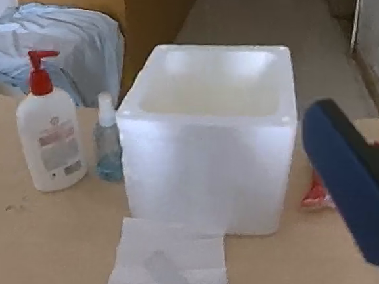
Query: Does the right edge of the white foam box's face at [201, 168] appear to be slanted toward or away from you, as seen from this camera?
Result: Toward.
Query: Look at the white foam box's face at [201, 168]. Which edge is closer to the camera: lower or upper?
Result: Upper.
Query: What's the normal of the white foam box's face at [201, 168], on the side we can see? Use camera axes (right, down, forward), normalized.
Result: [-0.17, 0.61, -0.78]
